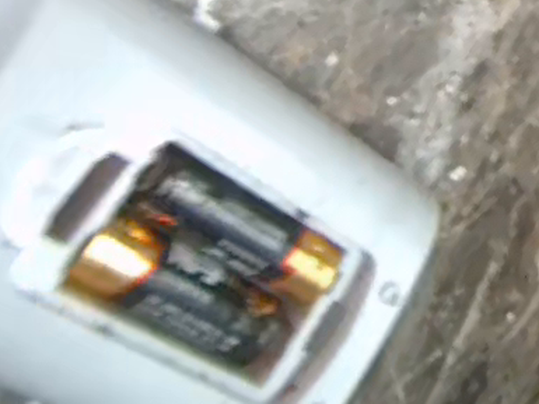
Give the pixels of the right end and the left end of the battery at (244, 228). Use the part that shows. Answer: (334, 285) and (152, 170)
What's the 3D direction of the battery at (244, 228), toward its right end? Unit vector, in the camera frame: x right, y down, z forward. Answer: x=0.70, y=0.45, z=0.56
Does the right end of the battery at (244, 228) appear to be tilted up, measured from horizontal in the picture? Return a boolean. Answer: false
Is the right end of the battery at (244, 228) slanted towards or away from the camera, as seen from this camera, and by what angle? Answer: away by 34 deg
